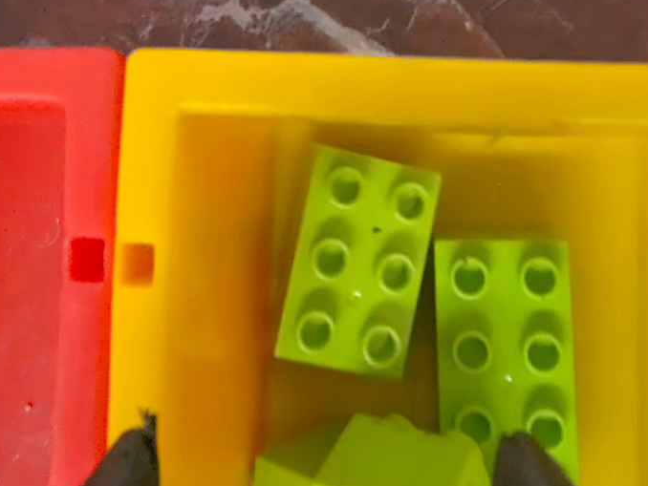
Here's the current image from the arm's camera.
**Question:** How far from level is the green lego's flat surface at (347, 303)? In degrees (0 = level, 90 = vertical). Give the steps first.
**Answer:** Normal (right, down, forward): (0.07, 0.20, -0.98)
Up: (-0.14, 0.12, -0.98)
Result: 13 deg

